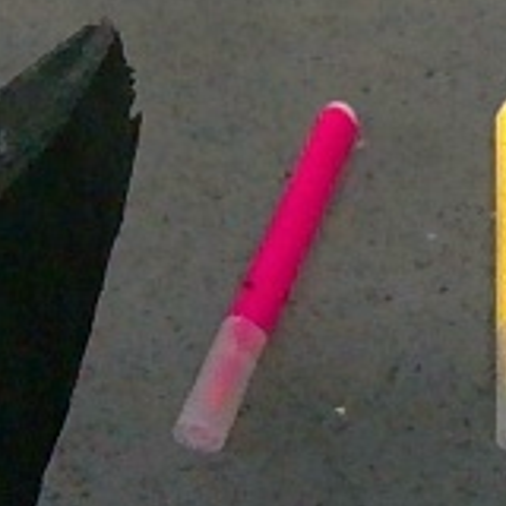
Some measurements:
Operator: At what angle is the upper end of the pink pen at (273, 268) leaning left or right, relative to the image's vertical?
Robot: Right by 25°.
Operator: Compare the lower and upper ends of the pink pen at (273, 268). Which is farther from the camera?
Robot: Upper.
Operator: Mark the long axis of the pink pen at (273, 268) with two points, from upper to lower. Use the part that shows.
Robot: (348, 106) and (190, 448)
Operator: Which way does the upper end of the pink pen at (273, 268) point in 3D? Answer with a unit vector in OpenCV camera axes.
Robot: x=0.36, y=-0.75, z=0.55
